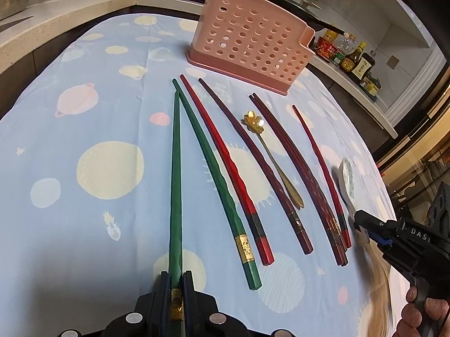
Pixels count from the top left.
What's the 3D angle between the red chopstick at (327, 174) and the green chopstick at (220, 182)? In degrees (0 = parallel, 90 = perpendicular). 15°
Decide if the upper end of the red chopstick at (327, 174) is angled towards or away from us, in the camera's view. Away from us
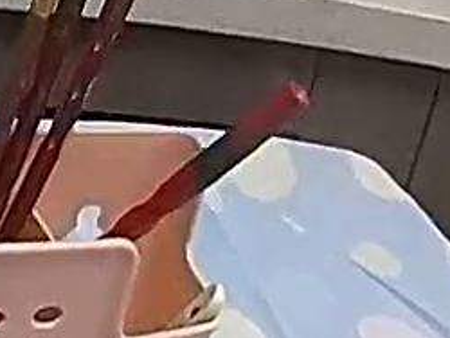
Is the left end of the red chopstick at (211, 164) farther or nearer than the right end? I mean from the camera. Farther
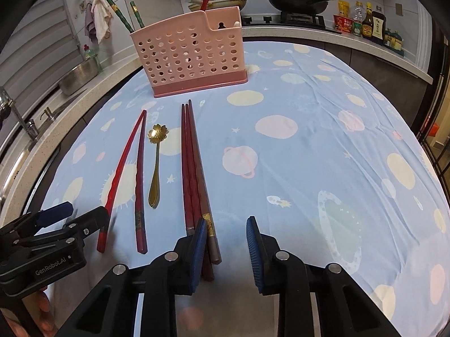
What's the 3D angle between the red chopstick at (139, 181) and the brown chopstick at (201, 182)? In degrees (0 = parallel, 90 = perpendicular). 5°
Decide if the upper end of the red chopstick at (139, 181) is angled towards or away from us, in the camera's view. Away from us
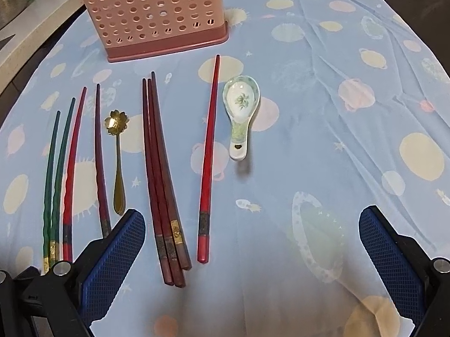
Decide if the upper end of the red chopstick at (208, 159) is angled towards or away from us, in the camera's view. Away from us
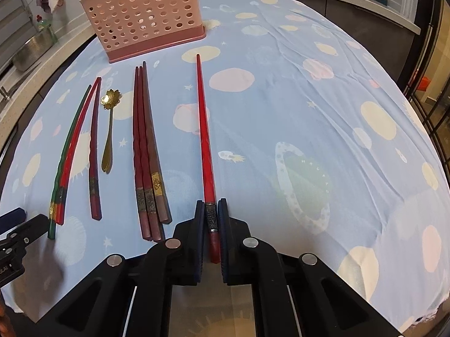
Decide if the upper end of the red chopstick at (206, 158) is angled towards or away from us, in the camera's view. Away from us
